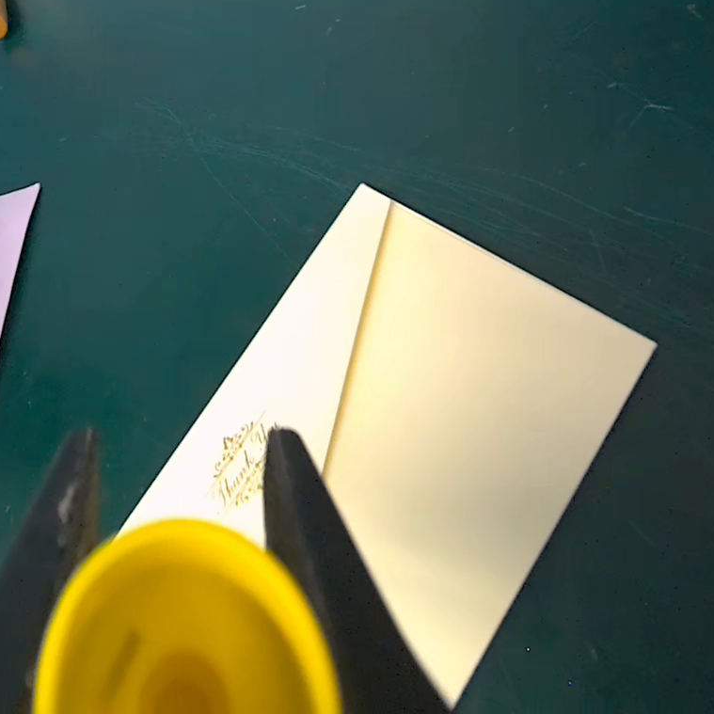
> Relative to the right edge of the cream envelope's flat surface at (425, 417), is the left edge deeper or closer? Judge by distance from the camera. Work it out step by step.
Normal (right, down, forward): [-0.24, -0.32, -0.91]
Result: Deeper.
